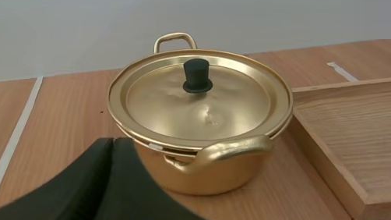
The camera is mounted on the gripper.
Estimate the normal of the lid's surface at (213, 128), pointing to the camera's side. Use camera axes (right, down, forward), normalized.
(0.01, -0.81, -0.58)
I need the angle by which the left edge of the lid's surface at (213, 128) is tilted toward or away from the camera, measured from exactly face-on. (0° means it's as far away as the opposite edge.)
4° toward
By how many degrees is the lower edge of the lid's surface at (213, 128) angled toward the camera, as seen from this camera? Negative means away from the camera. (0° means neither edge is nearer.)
51
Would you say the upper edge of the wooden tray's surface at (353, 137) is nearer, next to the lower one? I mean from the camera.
no
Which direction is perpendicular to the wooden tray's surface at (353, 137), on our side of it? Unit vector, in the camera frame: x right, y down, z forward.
(0.00, -0.80, -0.60)
